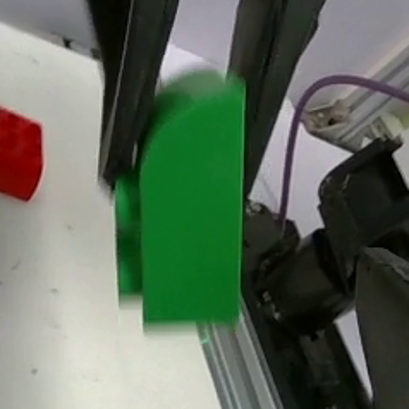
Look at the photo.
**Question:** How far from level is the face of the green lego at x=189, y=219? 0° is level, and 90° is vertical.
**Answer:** 68 degrees.

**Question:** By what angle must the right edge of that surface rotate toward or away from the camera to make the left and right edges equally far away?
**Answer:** Turn it toward the camera by 7 degrees.

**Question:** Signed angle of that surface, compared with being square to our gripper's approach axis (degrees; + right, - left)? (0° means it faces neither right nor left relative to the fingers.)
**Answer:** 8

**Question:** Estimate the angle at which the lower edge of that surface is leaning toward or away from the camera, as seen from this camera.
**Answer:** Away from the camera by 21 degrees.

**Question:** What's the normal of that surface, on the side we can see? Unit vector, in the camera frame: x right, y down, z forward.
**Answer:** x=0.13, y=0.34, z=-0.93

